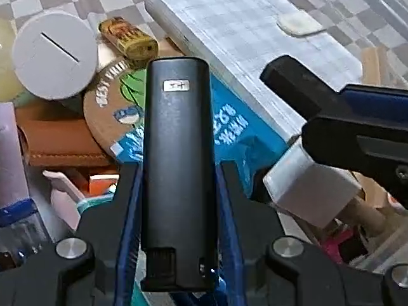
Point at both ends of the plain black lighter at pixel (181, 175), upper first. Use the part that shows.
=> (180, 57) and (181, 292)
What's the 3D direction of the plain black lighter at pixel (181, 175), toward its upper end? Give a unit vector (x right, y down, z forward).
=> x=-0.03, y=-0.94, z=0.35
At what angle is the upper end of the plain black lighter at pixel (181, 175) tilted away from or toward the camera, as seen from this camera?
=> away by 19 deg
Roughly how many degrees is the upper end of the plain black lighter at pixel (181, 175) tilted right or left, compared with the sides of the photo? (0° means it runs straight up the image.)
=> 0 deg
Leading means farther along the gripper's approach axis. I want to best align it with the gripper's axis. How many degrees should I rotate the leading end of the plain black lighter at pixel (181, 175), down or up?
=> turn it down by 42 deg
